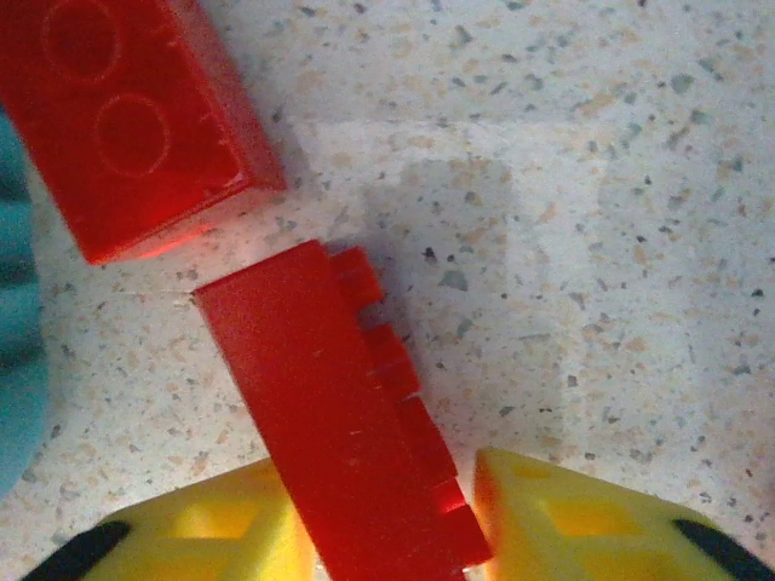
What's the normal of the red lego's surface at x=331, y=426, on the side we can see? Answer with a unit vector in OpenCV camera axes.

[0.06, 0.08, -0.99]

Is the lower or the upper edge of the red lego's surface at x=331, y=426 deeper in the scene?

Lower.

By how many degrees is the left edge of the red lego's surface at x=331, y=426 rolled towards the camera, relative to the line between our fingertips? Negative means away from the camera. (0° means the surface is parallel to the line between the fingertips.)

4

